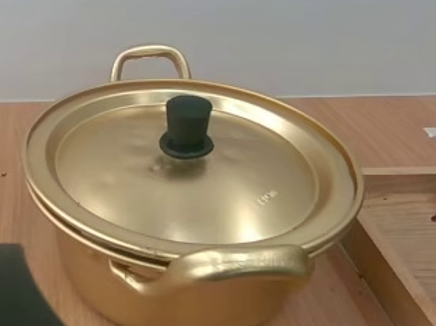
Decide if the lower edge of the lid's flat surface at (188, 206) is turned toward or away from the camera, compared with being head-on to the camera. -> Toward.
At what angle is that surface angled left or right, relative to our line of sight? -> Right by 10°.
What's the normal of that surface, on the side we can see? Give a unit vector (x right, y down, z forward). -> [0.13, -0.82, -0.56]
